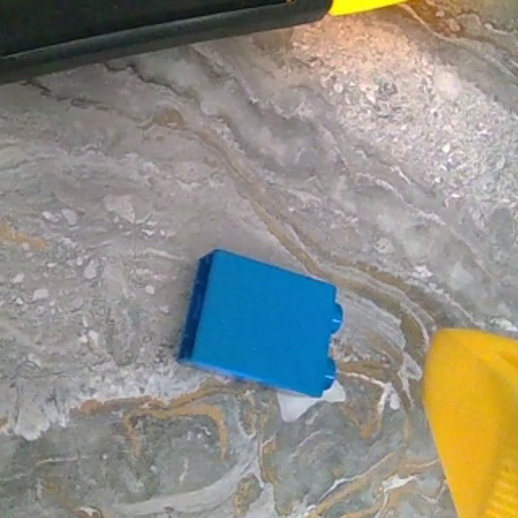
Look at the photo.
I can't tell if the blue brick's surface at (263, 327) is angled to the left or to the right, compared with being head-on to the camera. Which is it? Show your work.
Normal (right, down, forward): x=0.38, y=-0.17, z=-0.91
Result: Right
